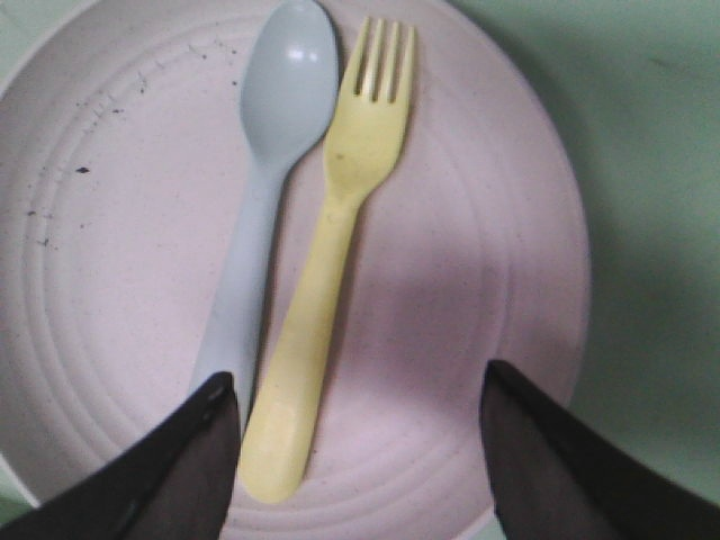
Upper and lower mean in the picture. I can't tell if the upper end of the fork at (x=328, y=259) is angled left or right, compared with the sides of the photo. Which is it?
right
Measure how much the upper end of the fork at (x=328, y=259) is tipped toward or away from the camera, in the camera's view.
3 degrees toward
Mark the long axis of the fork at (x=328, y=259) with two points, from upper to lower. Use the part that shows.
(x=397, y=22) and (x=257, y=500)
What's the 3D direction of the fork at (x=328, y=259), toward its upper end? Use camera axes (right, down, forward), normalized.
[0.28, -0.96, -0.05]
